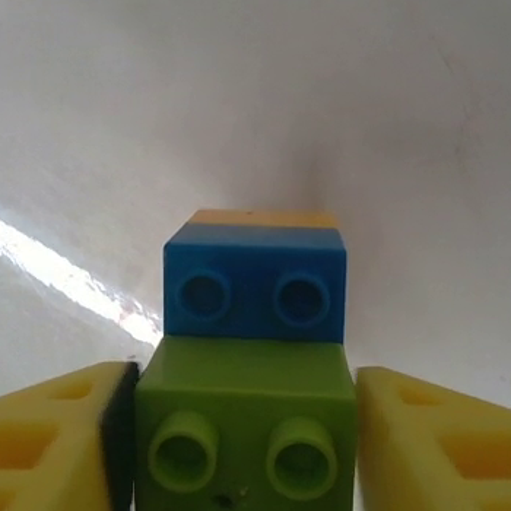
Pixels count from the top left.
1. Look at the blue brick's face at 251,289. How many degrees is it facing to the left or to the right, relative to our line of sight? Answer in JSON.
{"direction": "left", "degrees": 4}
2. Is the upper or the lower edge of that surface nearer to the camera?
upper
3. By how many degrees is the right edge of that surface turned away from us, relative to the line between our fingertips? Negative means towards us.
-5
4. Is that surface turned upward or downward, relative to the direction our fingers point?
up
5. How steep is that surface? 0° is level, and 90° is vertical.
4 deg
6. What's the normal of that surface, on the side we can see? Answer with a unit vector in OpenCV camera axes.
[-0.06, 0.16, -0.99]
